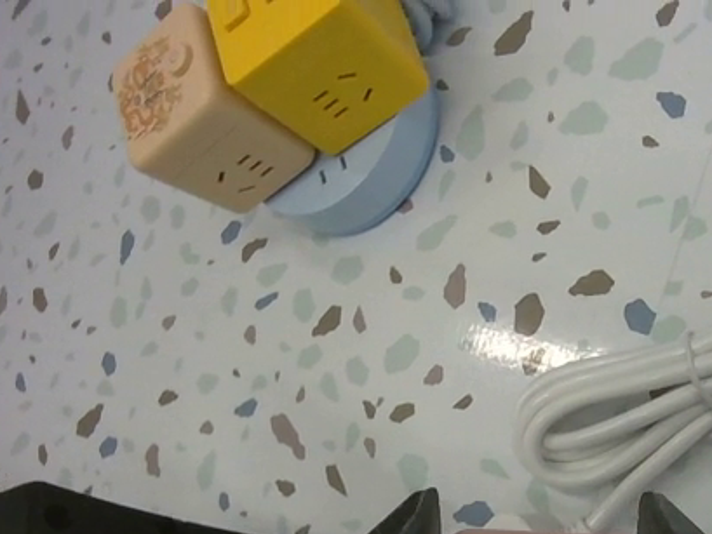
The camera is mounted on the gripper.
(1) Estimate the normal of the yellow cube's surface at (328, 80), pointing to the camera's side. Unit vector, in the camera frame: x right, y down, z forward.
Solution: (0.22, 0.82, -0.53)
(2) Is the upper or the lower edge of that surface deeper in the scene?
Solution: The lower edge.
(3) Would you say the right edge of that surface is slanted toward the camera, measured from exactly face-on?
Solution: Nope.
